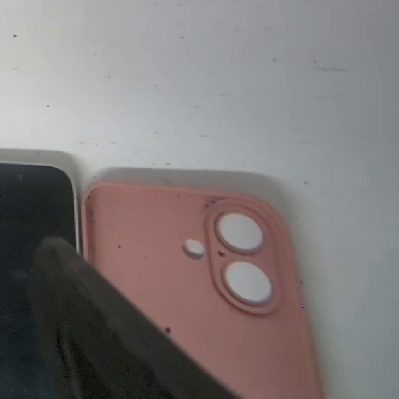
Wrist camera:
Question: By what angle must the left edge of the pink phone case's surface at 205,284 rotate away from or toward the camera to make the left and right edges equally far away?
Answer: Turn it toward the camera by 3°.

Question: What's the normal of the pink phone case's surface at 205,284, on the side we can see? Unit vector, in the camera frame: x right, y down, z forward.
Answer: [-0.04, -0.07, -1.00]

